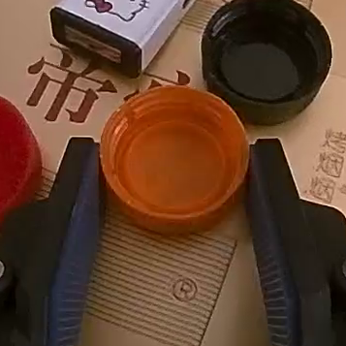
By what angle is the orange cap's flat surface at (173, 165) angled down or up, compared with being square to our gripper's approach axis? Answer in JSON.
{"direction": "up", "degrees": 41}
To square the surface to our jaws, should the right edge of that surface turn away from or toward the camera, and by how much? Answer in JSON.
{"turn": "away", "degrees": 4}
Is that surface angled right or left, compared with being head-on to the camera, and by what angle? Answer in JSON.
{"direction": "left", "degrees": 5}
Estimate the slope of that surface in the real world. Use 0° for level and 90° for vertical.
15°
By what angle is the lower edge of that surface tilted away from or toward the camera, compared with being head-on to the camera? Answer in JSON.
{"direction": "toward", "degrees": 10}
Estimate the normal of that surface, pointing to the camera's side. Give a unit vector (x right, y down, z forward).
(-0.08, -0.16, -0.98)
